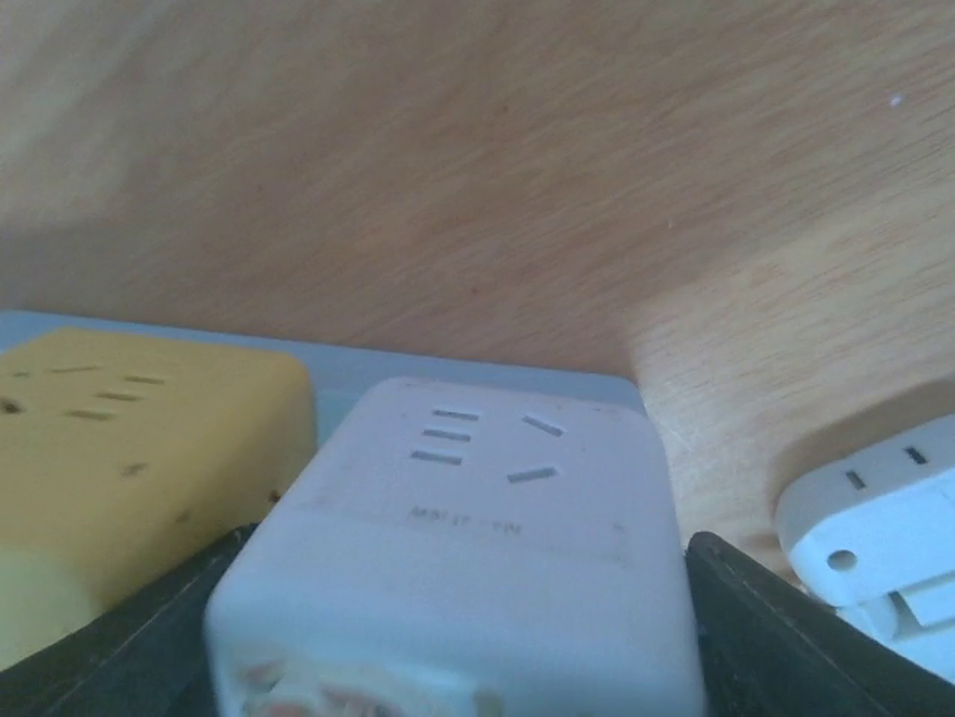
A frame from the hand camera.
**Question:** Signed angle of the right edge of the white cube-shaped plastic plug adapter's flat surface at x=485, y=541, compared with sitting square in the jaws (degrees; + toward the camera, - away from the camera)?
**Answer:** -5

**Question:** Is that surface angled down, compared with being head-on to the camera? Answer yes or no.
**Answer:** no

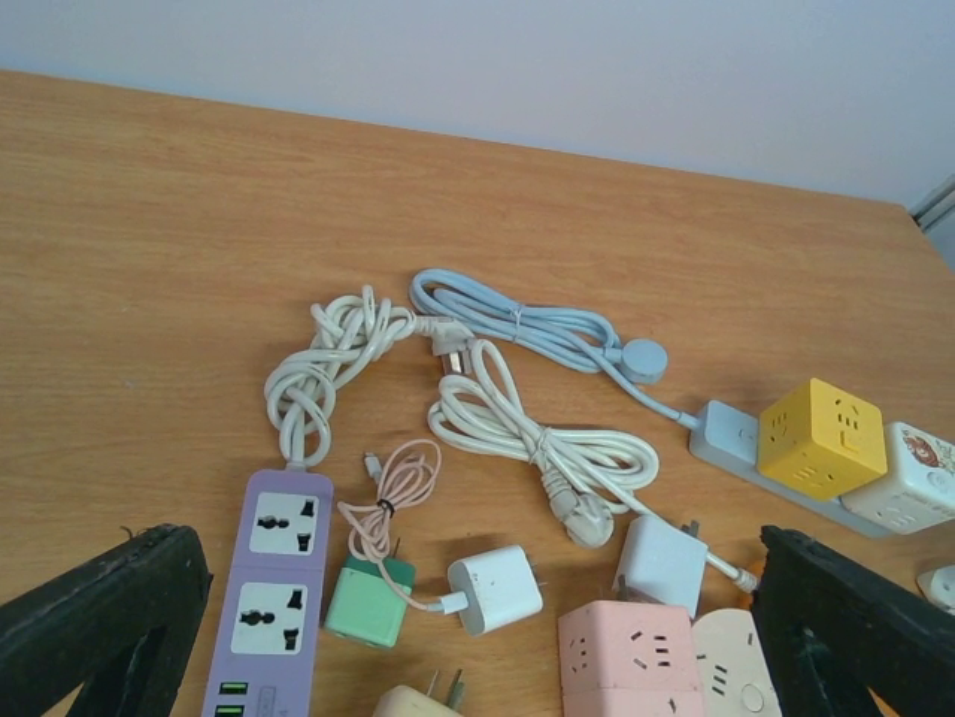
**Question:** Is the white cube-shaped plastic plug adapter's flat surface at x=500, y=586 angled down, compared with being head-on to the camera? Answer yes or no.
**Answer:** no

